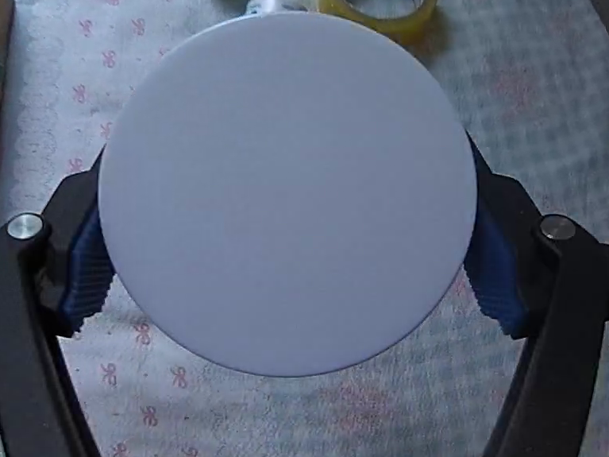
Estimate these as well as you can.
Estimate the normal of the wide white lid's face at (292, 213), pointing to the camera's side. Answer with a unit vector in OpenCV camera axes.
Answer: (0.00, 0.03, -1.00)
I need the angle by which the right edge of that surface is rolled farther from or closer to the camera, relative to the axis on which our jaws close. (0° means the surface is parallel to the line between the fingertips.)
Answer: Closer by 2°
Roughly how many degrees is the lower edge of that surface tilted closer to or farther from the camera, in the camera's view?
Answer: 0°
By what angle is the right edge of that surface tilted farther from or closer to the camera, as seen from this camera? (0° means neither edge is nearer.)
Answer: Closer by 2°
